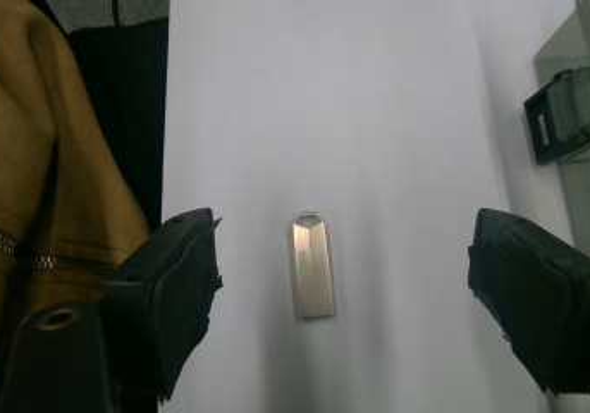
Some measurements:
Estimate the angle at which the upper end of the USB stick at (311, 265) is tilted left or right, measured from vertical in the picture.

Left by 6°.

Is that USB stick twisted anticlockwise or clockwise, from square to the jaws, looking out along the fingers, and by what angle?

Anticlockwise by 7°.

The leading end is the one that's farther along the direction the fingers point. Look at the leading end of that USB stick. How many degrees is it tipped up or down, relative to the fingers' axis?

Up by 58°.

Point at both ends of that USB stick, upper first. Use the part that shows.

(306, 213) and (317, 318)

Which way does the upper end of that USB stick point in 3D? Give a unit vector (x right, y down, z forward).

[-0.10, -0.97, 0.24]

